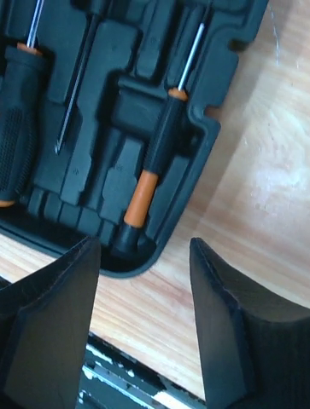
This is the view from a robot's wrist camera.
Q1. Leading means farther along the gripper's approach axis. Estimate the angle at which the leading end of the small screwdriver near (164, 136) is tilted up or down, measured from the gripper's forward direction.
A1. Up by 53 deg

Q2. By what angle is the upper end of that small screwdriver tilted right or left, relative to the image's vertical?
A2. Right by 19 deg

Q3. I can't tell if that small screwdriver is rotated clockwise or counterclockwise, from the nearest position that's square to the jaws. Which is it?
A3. Clockwise

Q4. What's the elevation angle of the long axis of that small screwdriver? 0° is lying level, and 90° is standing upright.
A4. 3 deg

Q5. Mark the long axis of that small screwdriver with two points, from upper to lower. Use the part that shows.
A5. (211, 1) and (123, 254)

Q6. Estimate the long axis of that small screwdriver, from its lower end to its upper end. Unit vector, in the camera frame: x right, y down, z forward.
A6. (0.33, -0.92, -0.21)

